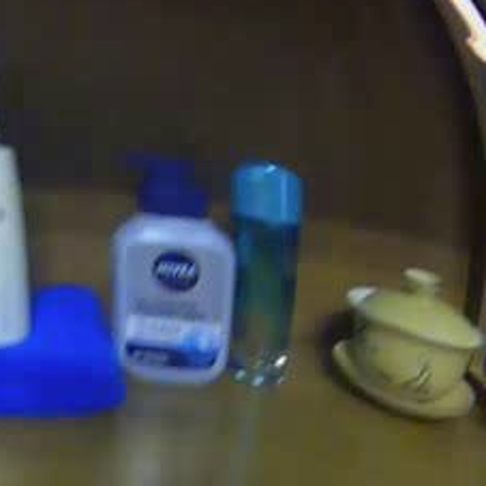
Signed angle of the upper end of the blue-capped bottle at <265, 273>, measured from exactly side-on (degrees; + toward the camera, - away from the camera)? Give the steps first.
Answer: Ends: upper <261, 160>; lower <257, 387>
Axis, lower to upper (right, down, forward): [0.07, -0.96, -0.25]
Result: 18
